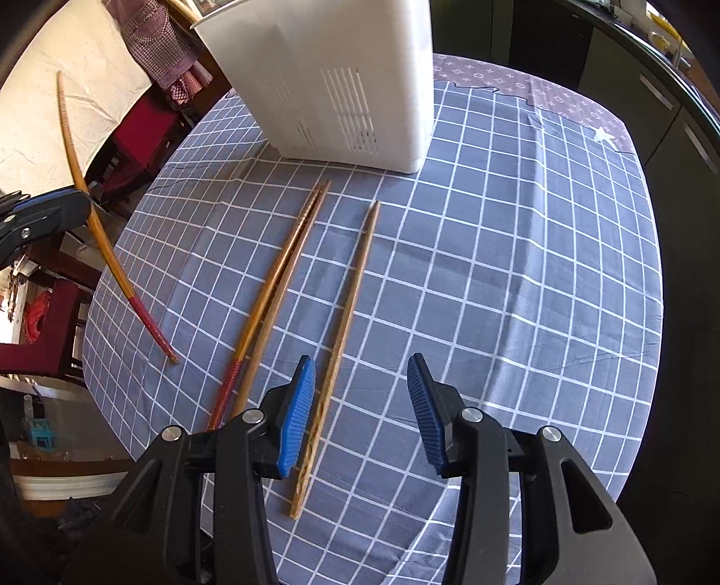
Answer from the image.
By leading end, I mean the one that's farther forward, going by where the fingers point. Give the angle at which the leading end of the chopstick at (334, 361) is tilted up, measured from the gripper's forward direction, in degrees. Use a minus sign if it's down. 61
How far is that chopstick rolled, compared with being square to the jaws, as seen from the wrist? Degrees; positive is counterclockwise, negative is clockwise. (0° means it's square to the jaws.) -17
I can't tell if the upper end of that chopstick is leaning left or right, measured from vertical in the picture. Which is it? right
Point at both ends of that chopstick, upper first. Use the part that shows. (378, 201) and (292, 519)
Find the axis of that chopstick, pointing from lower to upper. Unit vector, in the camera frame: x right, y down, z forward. [0.25, -0.93, 0.26]
